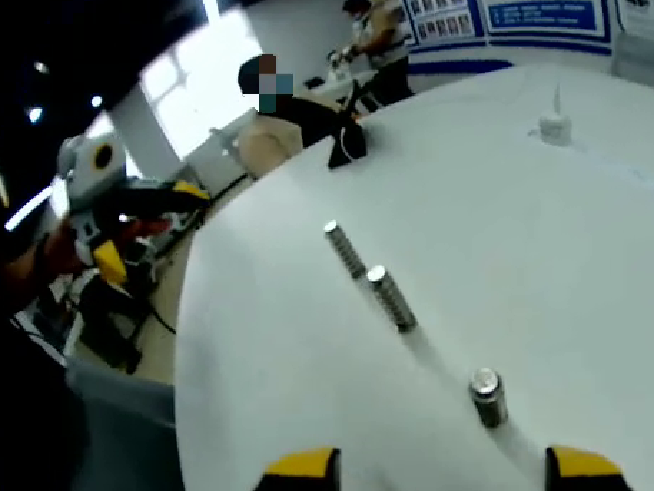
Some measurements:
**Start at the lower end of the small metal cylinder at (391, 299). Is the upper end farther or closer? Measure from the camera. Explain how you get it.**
Ends: upper (372, 267); lower (410, 330)
Axis, lower to upper (right, down, forward): (-0.49, -0.72, -0.50)
Result: closer

